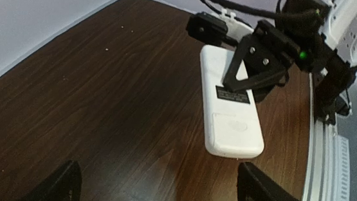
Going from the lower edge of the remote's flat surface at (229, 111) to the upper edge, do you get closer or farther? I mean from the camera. farther
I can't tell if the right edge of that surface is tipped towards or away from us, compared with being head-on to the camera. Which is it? away
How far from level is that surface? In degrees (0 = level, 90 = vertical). 5 deg
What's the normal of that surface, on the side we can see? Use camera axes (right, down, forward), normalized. x=0.23, y=-0.59, z=-0.78
